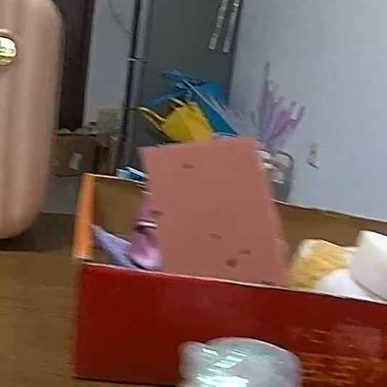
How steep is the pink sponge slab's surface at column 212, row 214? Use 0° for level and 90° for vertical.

50 degrees.

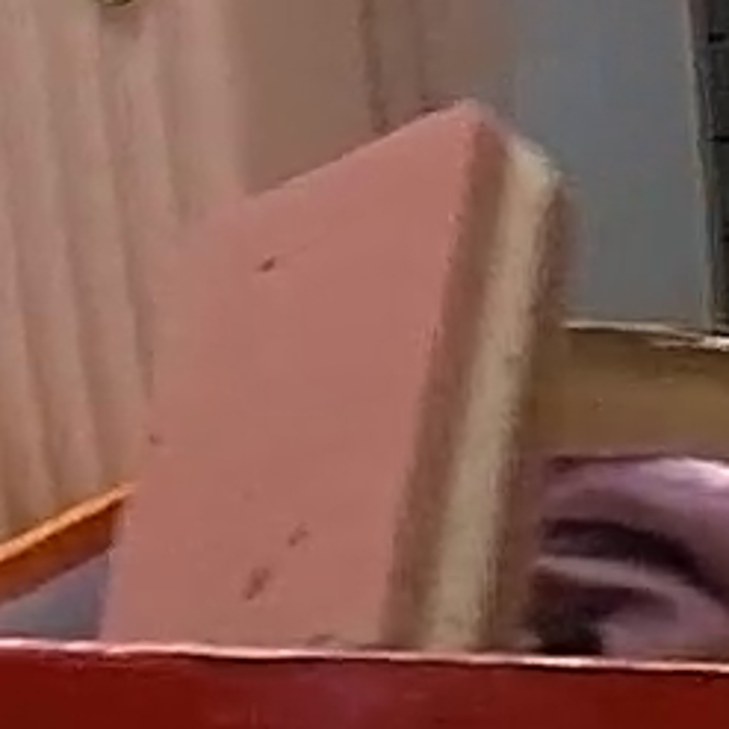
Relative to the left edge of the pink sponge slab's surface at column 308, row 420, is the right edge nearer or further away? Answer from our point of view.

Nearer.

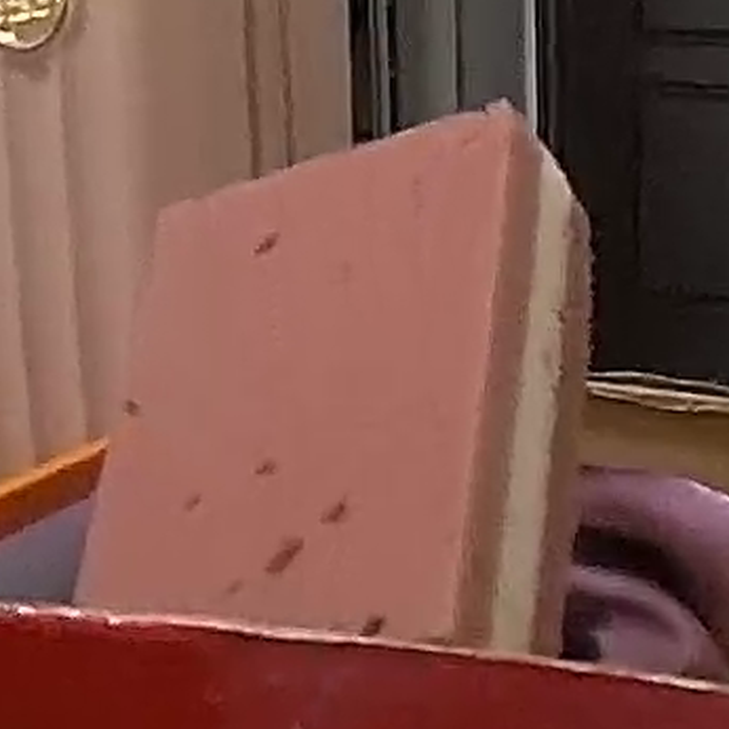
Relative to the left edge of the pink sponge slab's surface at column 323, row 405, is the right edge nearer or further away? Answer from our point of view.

Nearer.

